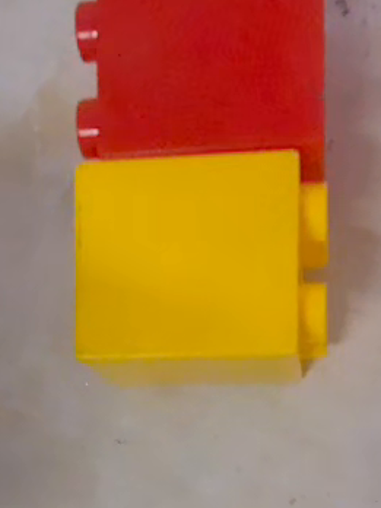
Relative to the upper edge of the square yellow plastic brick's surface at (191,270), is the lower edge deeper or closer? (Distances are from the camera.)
Closer
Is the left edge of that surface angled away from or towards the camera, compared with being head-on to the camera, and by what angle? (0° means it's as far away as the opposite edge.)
9° away from the camera
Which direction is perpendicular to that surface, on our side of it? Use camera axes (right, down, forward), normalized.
(-0.15, -0.23, -0.96)
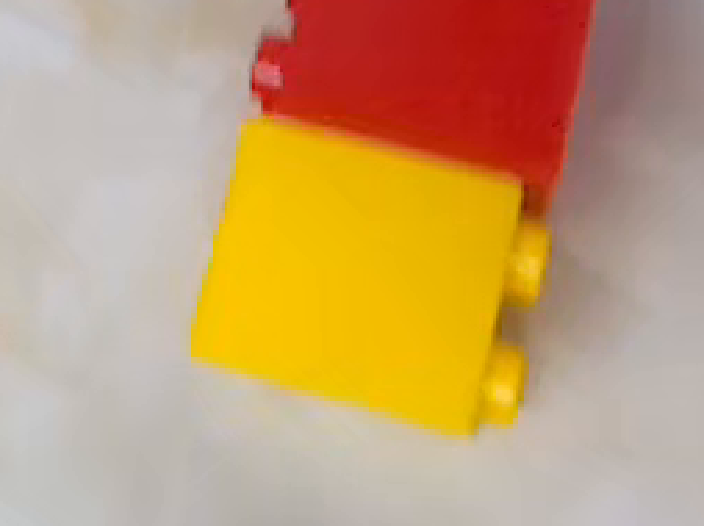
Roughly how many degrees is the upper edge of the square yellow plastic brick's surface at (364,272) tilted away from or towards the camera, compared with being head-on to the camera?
7° away from the camera
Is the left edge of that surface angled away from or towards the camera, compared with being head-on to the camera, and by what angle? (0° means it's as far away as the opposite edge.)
3° away from the camera
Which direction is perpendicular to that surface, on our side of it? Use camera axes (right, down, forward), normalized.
(-0.05, -0.12, -0.99)
